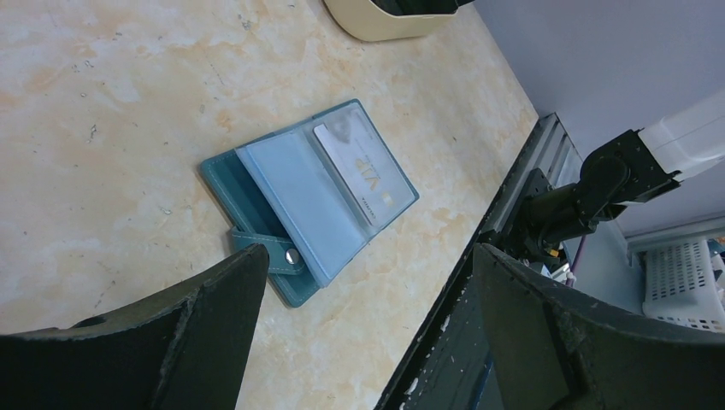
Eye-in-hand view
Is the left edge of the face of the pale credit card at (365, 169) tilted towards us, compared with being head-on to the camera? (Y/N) Y
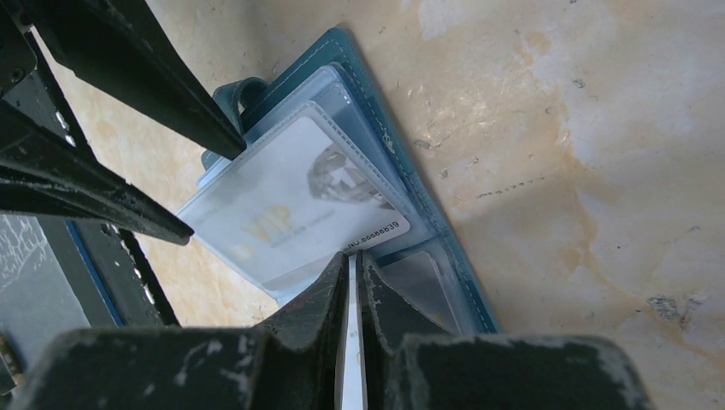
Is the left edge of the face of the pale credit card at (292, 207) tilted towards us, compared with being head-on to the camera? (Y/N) N
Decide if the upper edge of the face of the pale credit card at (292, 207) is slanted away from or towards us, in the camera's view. Towards us
